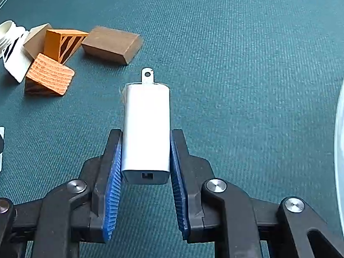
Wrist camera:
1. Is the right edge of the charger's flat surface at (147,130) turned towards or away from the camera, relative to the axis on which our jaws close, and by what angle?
Towards the camera by 2°
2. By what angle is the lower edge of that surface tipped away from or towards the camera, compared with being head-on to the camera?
Towards the camera by 21°
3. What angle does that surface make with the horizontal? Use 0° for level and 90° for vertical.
17°
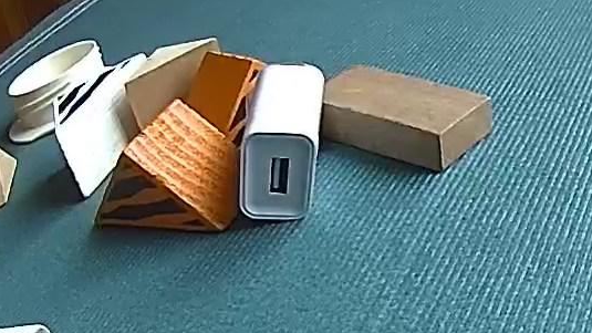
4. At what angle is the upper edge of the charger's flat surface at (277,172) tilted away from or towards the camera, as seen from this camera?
Towards the camera by 32°
